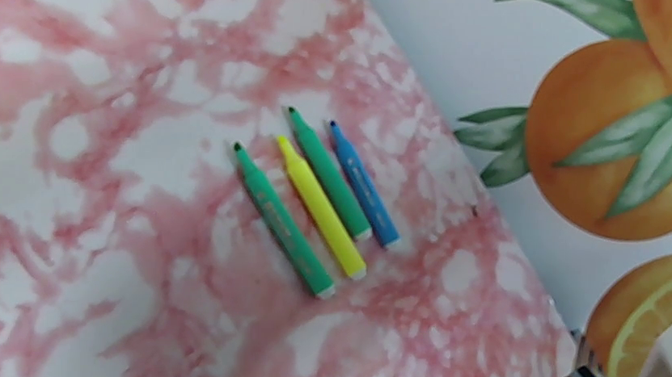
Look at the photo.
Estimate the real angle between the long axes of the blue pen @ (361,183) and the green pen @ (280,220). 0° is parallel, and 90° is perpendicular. 9°
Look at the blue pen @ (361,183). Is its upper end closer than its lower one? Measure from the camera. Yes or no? no
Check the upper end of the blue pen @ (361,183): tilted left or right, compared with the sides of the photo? left
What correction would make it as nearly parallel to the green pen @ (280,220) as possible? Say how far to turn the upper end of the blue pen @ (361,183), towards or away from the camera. turn it towards the camera by 8°
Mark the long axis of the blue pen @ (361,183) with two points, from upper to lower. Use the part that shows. (330,121) and (393,246)
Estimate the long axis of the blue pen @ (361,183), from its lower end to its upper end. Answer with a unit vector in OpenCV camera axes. [-0.44, -0.88, 0.17]
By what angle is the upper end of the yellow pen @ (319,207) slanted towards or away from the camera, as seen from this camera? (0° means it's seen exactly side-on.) away by 5°
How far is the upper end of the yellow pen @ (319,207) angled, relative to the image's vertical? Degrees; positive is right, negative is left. -30
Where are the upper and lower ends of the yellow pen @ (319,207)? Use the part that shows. (280,136) and (361,277)
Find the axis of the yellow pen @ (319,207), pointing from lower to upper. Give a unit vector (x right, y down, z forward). [-0.50, -0.86, 0.10]
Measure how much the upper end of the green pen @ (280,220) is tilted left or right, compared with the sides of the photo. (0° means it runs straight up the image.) left by 31°
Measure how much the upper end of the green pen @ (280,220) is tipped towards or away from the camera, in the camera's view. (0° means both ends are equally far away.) away by 3°
